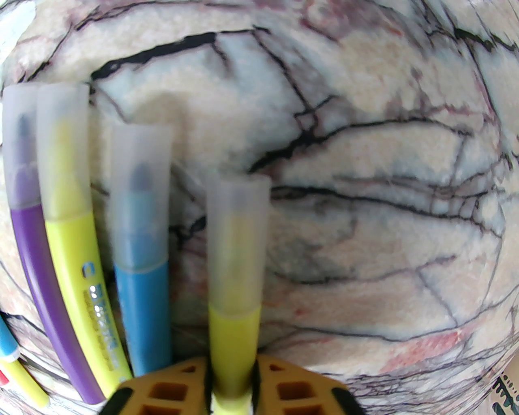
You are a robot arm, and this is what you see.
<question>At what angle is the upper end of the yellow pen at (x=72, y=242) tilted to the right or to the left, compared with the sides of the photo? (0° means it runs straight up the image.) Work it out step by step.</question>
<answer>Ends: upper (x=64, y=82); lower (x=120, y=394)
Result: 10° left</answer>
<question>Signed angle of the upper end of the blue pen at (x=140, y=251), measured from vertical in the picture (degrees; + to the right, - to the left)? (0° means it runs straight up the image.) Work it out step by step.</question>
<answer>Ends: upper (x=143, y=124); lower (x=153, y=375)
Result: -2</answer>
